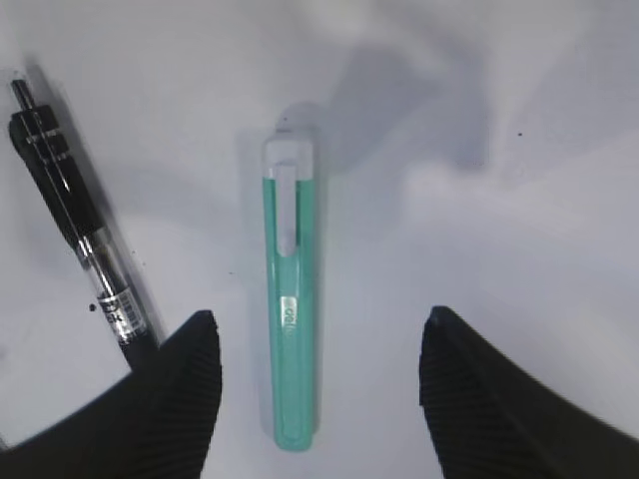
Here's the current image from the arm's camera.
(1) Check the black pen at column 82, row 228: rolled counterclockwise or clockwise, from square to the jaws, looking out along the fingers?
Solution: Counterclockwise.
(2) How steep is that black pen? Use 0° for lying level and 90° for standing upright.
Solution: 1°.
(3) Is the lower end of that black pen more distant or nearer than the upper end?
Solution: More distant.
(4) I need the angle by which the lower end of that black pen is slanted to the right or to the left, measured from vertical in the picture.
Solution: 26° to the right.
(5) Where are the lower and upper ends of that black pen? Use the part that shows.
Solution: column 147, row 361 and column 11, row 81
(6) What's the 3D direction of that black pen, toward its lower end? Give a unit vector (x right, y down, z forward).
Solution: x=0.27, y=0.89, z=0.37
